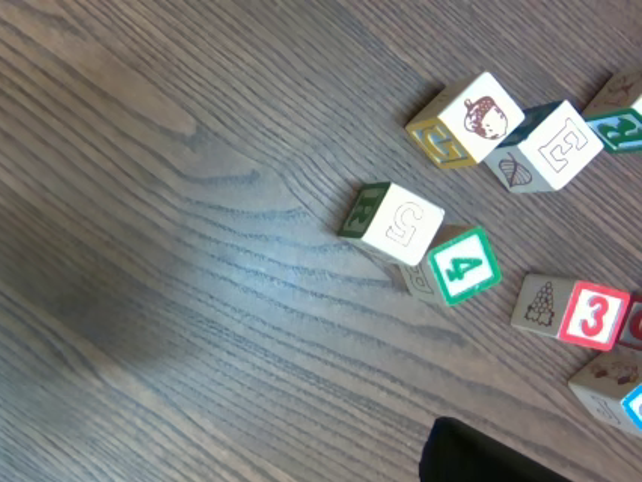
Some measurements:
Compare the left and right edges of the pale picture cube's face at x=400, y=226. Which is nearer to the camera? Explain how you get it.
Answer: Normal (right, down, forward): x=0.34, y=0.08, z=-0.94
Result: Left.
